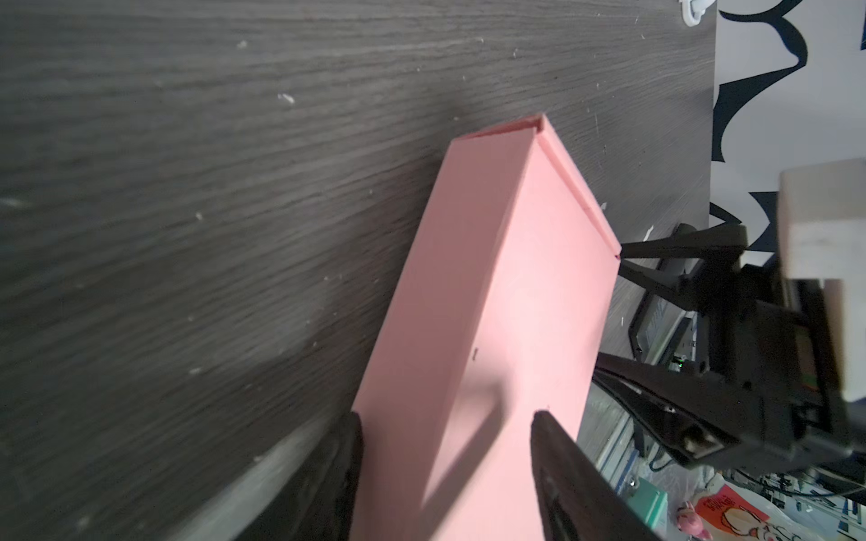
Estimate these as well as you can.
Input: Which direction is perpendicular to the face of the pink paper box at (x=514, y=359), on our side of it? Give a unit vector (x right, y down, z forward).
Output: (0.66, 0.13, -0.74)
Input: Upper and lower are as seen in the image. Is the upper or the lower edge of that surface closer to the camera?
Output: the upper edge
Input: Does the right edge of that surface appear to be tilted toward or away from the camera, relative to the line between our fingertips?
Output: away from the camera
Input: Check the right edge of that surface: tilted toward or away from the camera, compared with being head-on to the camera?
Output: away from the camera
